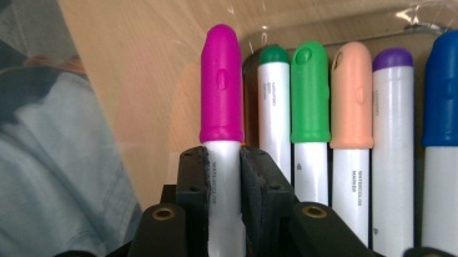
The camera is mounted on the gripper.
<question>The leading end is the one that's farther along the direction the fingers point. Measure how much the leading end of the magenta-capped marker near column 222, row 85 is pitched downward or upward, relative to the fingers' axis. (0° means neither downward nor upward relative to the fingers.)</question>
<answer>upward by 66°</answer>
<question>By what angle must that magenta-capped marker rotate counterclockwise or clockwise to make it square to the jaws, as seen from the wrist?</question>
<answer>turn it counterclockwise by 3°</answer>
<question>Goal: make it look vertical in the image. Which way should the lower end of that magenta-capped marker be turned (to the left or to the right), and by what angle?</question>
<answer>turn it to the right by 2°</answer>
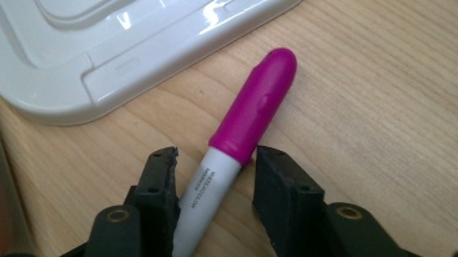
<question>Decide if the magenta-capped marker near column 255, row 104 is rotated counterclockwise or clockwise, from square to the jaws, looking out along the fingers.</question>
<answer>clockwise</answer>
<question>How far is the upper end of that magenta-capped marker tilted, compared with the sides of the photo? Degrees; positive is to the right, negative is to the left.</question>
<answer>31</answer>
